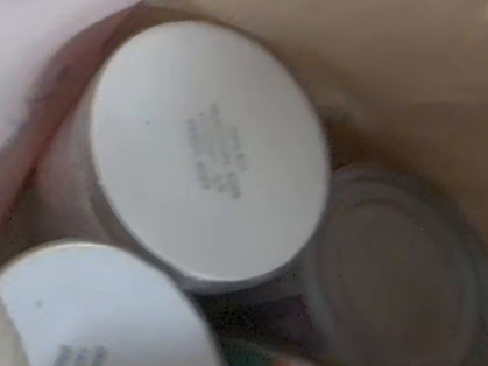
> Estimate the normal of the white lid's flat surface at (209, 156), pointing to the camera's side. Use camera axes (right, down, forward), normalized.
x=0.46, y=-0.22, z=-0.86
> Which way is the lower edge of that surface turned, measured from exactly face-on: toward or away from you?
toward
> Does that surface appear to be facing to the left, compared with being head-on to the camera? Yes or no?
no
